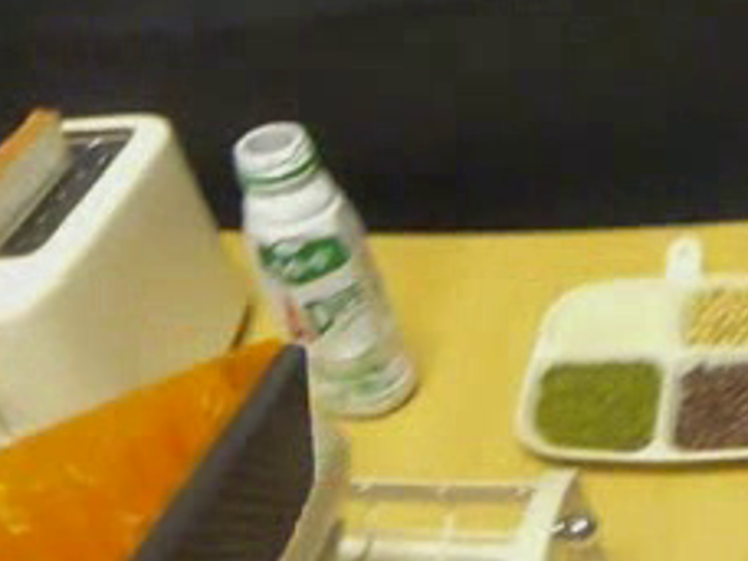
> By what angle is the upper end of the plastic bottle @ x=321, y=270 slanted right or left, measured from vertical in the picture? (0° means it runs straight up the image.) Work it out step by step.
Ends: upper x=266, y=124; lower x=382, y=413
Result: Left by 22 degrees
